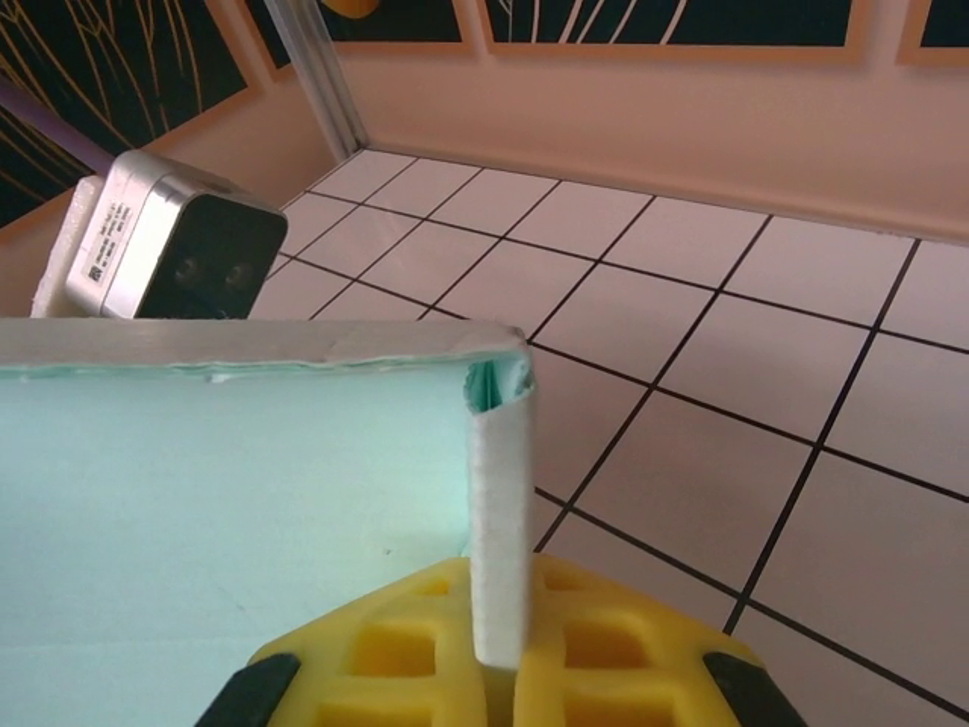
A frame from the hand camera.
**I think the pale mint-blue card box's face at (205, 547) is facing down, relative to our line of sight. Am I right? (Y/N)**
Y

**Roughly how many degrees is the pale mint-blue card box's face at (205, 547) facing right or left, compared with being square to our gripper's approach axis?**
left by 1°

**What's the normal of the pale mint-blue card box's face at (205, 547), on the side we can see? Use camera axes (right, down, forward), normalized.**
[-0.03, 0.33, -0.94]

